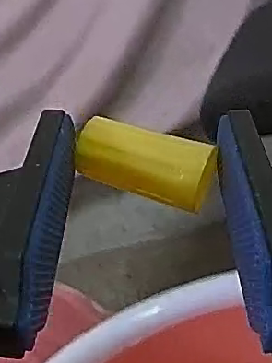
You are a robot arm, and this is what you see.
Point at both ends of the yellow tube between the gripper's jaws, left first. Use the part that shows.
<76, 137> and <214, 187>
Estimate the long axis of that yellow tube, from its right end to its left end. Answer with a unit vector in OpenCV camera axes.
(-0.88, -0.34, 0.32)
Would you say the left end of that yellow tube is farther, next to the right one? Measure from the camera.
yes
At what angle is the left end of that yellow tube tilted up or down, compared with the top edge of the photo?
up by 20°
